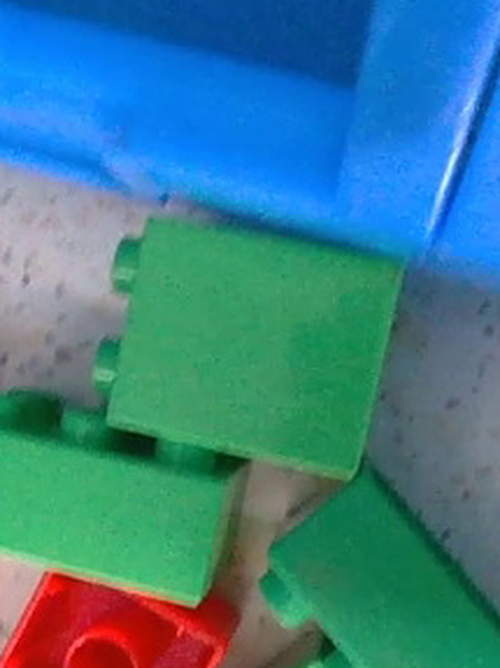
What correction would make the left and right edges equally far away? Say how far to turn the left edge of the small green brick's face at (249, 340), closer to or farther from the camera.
Turn it 8 degrees closer to the camera.
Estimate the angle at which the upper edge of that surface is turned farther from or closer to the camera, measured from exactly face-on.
2 degrees farther.
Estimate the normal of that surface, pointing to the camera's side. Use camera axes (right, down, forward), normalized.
x=-0.14, y=-0.05, z=-0.99
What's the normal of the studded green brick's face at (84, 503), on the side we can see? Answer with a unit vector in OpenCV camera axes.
x=-0.14, y=-0.02, z=-0.99
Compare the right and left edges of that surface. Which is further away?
Left.
